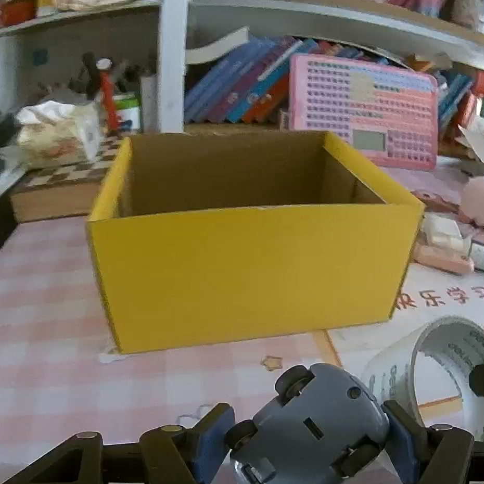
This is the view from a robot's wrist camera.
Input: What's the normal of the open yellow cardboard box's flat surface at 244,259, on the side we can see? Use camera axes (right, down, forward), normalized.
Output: [0.13, 0.51, -0.85]
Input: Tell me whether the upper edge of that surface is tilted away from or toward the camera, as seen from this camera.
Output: toward
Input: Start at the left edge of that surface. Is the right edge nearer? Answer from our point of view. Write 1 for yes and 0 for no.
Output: 0
